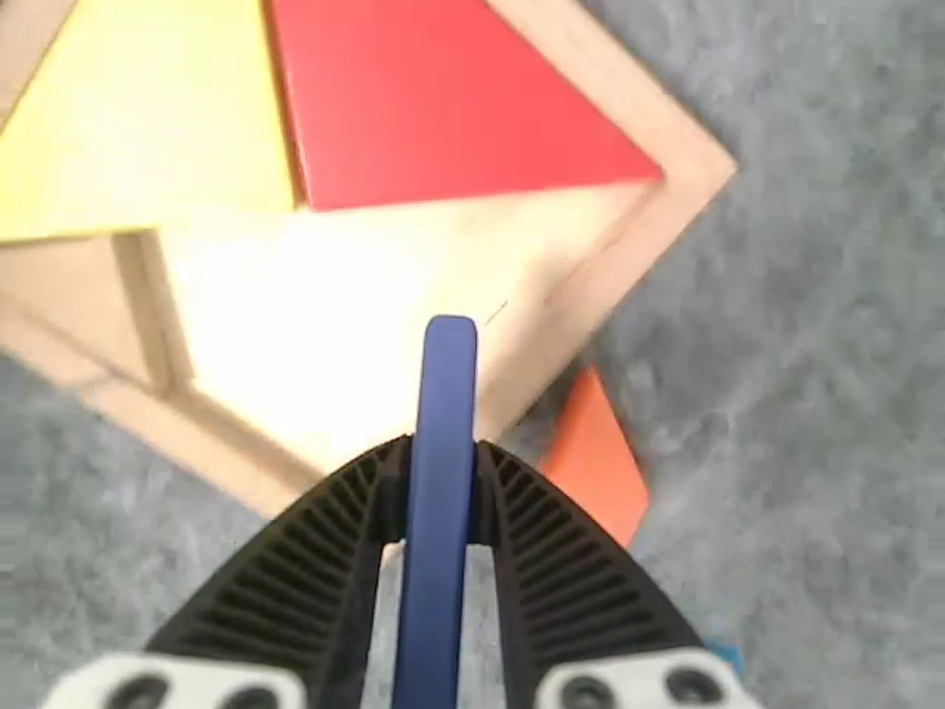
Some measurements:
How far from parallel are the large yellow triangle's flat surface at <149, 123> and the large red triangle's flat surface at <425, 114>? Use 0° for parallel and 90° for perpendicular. 1 degree
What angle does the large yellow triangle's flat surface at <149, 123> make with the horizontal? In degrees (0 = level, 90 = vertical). 3 degrees
